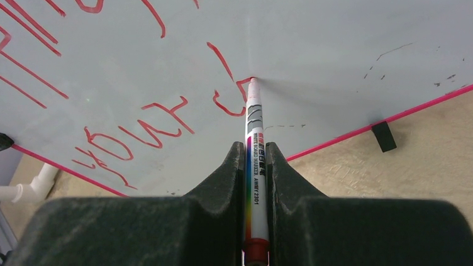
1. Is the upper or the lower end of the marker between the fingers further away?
Upper
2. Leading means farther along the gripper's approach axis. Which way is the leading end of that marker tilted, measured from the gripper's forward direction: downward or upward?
Down
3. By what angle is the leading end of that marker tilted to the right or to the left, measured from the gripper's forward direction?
Left by 1°
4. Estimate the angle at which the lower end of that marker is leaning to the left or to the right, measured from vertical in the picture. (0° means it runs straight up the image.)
Right by 1°
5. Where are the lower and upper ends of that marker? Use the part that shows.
(257, 265) and (253, 77)
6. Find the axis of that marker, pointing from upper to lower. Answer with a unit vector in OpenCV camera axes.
x=-0.04, y=0.57, z=-0.82
